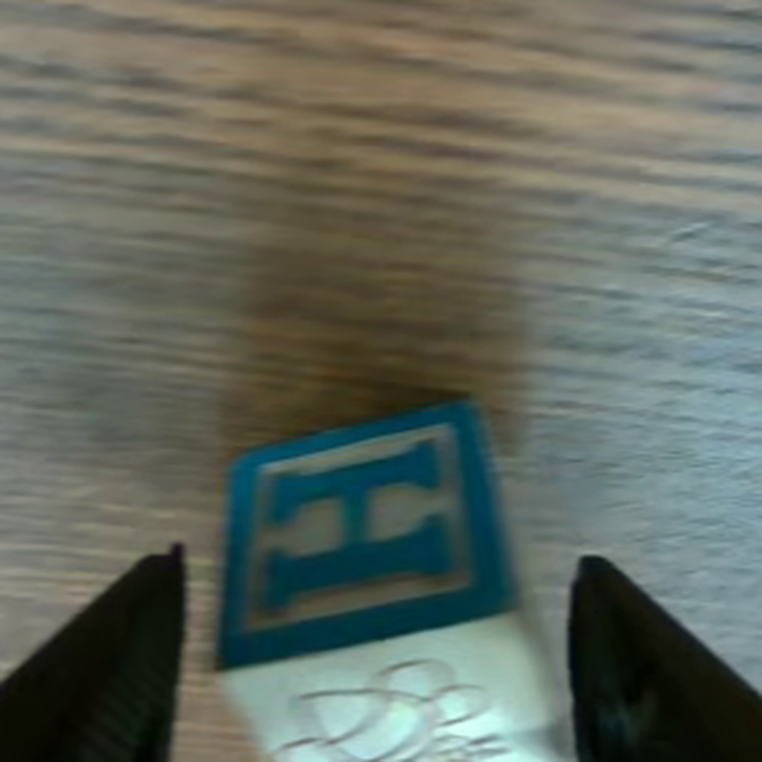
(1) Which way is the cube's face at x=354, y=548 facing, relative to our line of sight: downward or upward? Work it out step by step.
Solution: Normal (right, down, forward): (-0.26, -0.68, -0.69)
Result: upward
